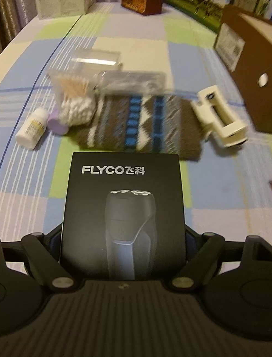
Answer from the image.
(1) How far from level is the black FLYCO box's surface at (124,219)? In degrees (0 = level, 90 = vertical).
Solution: 3 degrees
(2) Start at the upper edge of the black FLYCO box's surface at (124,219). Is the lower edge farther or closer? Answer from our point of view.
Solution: closer
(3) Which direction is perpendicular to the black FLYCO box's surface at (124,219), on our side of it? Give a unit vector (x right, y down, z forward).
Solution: x=0.05, y=-0.41, z=-0.91
